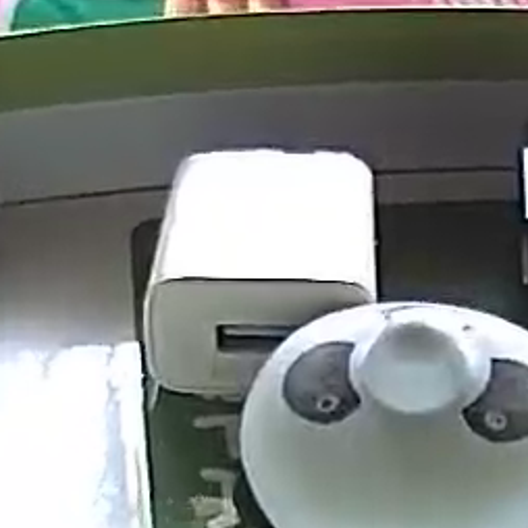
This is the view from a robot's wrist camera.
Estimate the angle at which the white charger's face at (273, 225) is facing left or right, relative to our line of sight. right by 3°
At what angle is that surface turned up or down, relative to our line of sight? up by 59°
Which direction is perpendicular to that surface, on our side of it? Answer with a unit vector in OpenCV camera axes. (0.02, -0.84, -0.53)
